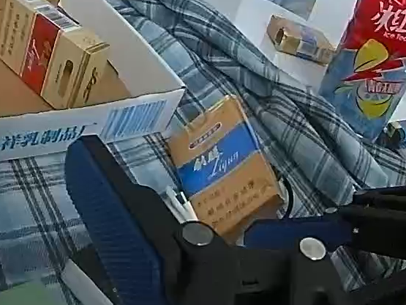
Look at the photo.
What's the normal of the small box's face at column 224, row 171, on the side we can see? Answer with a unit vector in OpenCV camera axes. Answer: [-0.44, -0.44, -0.79]
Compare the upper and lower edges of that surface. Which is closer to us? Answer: lower
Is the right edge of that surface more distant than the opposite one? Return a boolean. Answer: false
